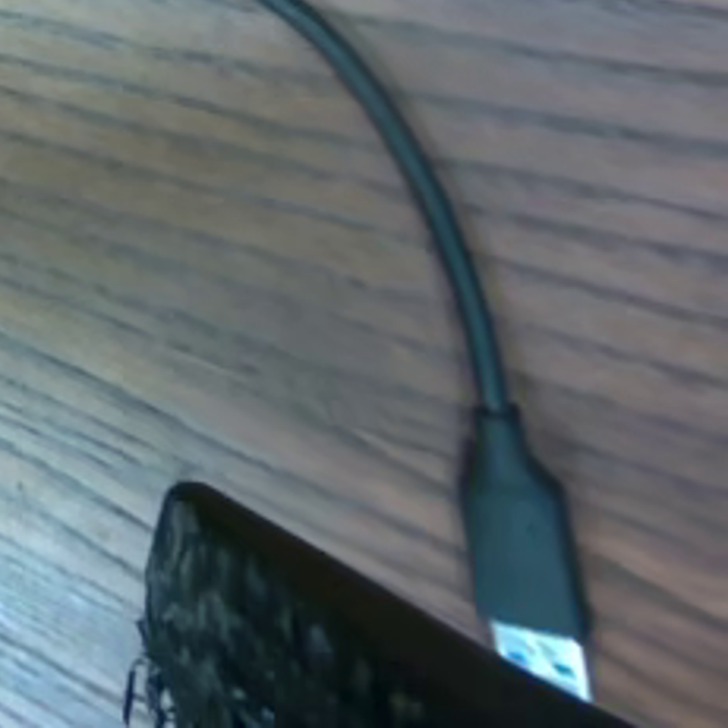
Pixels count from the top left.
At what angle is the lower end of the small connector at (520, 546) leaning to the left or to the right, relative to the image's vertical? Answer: to the right by 11°
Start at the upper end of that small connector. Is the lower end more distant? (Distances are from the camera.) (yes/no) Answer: yes
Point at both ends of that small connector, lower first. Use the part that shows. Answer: (550, 694) and (493, 410)
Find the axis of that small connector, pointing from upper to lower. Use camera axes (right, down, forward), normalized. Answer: (0.11, 0.95, 0.27)
